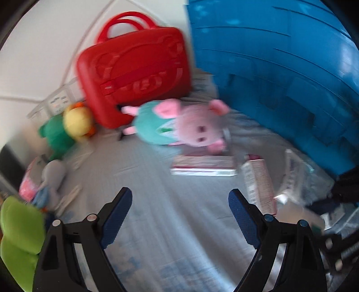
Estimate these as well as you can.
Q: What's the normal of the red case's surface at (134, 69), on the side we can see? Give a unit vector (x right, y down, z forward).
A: x=0.56, y=0.49, z=-0.67
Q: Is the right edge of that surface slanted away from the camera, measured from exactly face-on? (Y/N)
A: Y
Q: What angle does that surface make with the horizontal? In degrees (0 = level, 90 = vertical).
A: 87°
